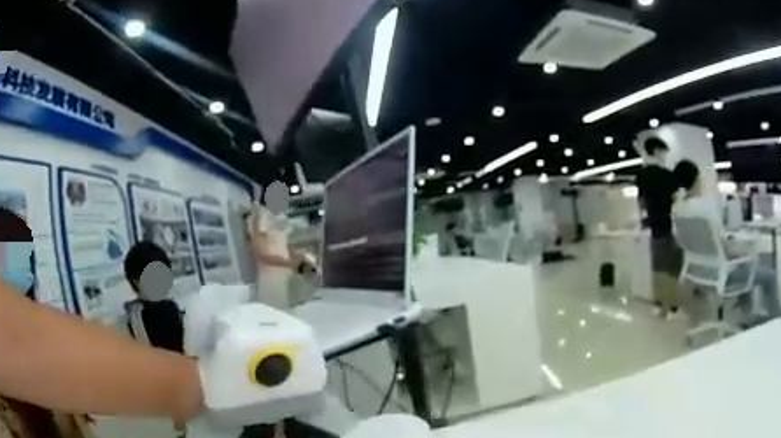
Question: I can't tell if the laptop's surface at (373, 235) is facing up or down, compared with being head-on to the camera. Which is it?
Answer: Up

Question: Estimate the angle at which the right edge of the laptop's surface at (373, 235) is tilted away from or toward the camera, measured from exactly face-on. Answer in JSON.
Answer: {"direction": "toward", "degrees": 64}

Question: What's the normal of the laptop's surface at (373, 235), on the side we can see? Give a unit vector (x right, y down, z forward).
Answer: x=-0.88, y=-0.12, z=-0.47

